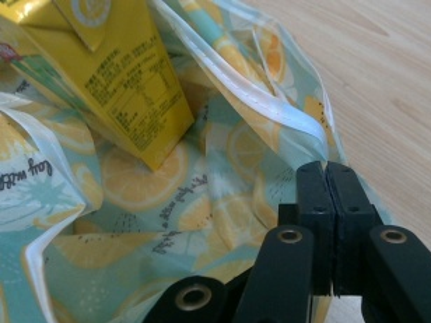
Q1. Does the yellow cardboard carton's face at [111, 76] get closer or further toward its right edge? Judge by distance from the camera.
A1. Further

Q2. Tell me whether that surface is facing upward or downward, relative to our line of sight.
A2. Down

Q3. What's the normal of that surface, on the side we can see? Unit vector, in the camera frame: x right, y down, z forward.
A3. x=0.80, y=0.47, z=-0.38

